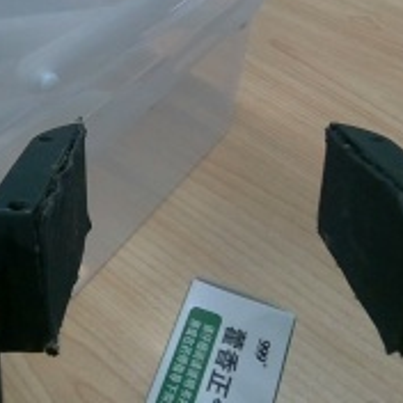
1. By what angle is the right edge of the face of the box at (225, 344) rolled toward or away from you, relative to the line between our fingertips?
1 deg away from me
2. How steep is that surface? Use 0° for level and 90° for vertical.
2 deg
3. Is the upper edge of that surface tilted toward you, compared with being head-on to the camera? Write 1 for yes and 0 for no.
0
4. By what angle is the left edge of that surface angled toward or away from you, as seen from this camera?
8 deg toward me
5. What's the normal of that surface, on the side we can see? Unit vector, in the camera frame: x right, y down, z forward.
x=0.09, y=-0.51, z=-0.86
